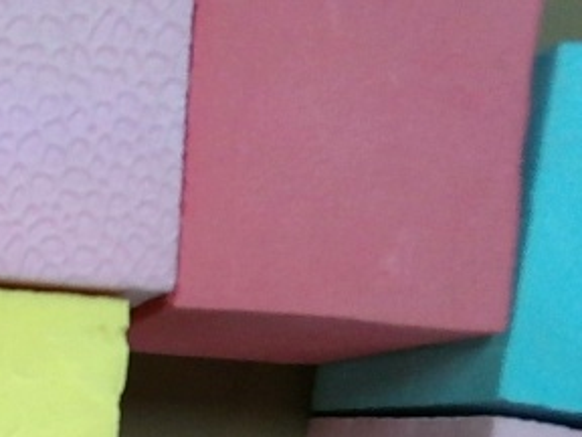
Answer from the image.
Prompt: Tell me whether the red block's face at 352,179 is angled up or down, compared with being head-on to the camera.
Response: up

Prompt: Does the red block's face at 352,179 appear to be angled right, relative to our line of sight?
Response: yes

